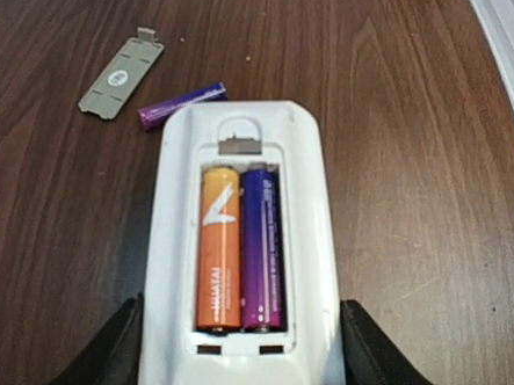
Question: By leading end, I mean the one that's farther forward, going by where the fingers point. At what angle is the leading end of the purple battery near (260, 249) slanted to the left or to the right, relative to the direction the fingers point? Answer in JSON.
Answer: {"direction": "none", "degrees": 0}

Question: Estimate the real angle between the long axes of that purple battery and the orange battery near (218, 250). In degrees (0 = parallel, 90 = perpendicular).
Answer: 1°

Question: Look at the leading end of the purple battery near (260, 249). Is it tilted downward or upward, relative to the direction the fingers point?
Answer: Up

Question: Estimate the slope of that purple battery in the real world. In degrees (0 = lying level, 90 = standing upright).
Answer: 3°

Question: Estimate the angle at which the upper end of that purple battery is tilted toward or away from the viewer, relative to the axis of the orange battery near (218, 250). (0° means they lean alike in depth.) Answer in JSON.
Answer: {"direction": "none", "degrees": 0}

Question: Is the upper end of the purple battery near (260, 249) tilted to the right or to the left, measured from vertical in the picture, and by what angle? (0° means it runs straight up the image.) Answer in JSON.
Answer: {"direction": "left", "degrees": 1}

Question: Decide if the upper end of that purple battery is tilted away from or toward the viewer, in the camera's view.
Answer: Away

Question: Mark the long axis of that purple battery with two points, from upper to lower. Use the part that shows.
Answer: (258, 168) and (262, 331)

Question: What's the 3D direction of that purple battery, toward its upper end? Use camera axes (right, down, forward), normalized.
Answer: (-0.02, -0.88, 0.48)

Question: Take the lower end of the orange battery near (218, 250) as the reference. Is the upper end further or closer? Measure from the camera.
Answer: Further

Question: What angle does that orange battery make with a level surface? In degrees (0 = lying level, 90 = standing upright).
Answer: 4°

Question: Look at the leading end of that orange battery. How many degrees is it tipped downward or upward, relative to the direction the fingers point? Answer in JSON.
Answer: {"direction": "up", "degrees": 26}

